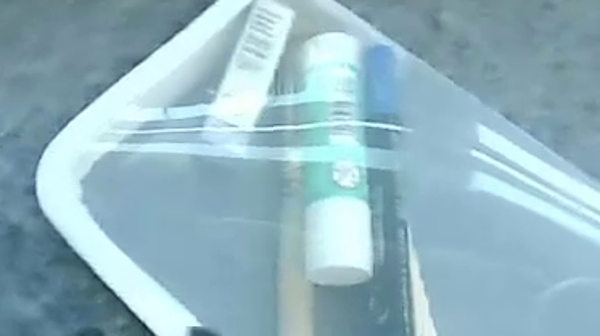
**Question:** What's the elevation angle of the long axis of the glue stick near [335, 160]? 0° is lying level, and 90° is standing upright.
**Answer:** 1 deg

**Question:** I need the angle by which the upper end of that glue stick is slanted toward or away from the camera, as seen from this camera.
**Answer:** away by 27 deg

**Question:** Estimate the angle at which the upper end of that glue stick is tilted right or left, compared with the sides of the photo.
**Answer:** left by 2 deg

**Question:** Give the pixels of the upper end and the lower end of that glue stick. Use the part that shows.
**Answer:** [330, 32] and [340, 285]

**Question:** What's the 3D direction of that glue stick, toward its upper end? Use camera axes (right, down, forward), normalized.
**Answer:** [-0.02, -0.90, 0.44]

